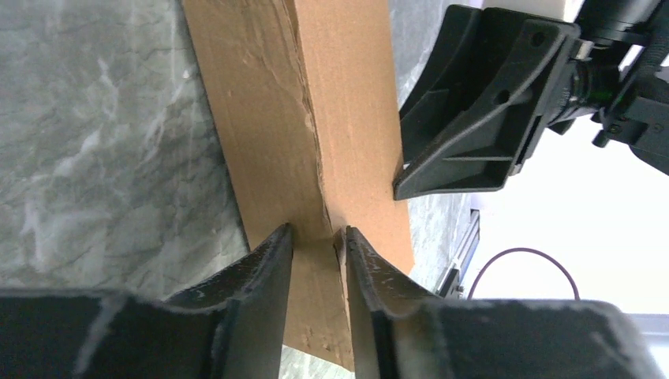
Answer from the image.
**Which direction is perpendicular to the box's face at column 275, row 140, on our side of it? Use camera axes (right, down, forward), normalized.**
x=-0.43, y=0.37, z=-0.82

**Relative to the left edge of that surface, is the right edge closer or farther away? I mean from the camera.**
closer

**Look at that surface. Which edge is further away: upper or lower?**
the lower edge

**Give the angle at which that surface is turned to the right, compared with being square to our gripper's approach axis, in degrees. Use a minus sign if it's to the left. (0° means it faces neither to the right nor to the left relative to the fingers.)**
-28

